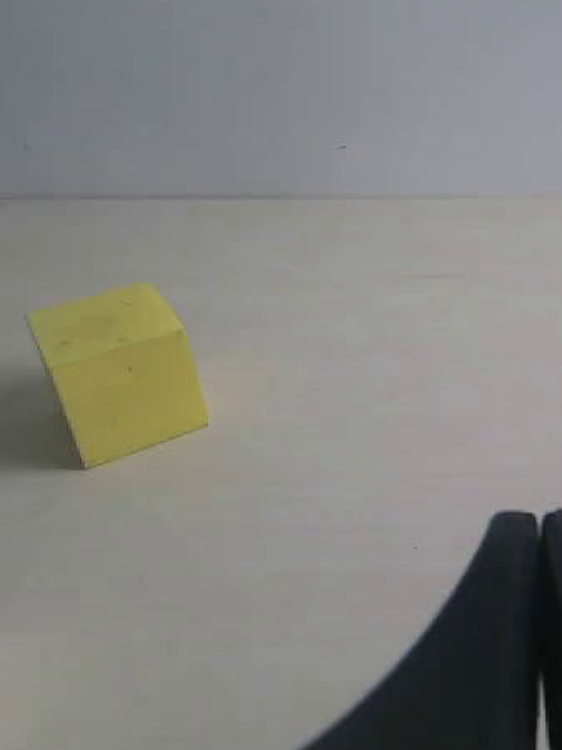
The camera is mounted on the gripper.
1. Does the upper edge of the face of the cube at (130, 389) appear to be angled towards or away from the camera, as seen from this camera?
towards
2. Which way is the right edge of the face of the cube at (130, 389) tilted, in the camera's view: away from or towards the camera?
away
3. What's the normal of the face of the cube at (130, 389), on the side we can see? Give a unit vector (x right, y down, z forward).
[0.36, 0.44, -0.83]
